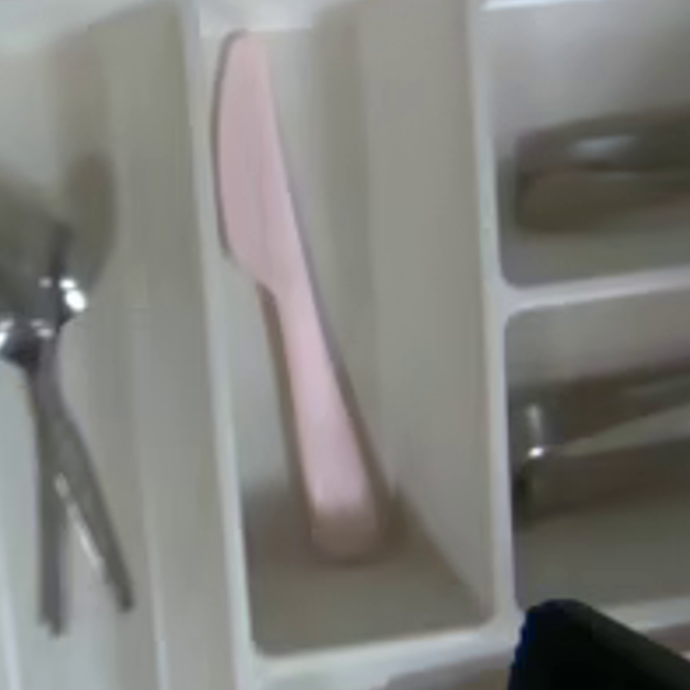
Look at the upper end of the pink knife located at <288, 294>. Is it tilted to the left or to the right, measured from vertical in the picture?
Left.
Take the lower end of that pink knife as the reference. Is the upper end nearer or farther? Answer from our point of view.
Nearer.
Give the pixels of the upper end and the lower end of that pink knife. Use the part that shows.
<217, 40> and <361, 557>
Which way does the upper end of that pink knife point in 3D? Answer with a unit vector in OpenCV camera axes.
[-0.24, -0.94, -0.24]
